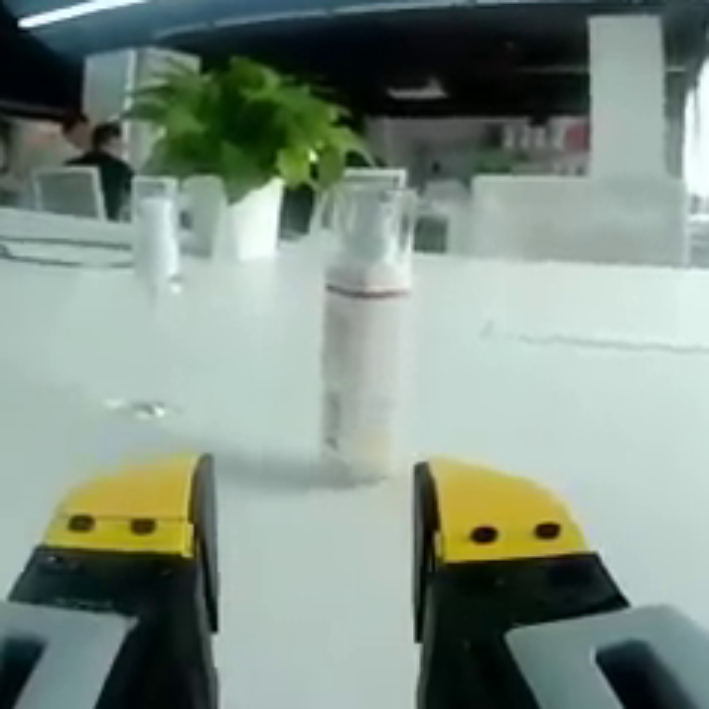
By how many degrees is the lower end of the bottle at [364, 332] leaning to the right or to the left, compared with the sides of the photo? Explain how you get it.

Ends: lower [350, 481]; upper [376, 183]
Result: 5 degrees left.

